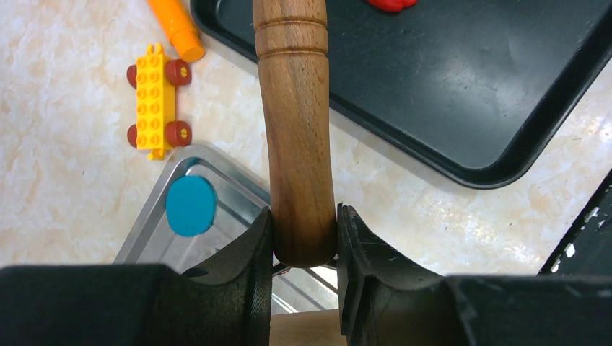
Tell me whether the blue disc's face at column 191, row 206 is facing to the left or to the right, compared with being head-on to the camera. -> left
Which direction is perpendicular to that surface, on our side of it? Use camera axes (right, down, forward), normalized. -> [-0.25, 0.01, -0.97]
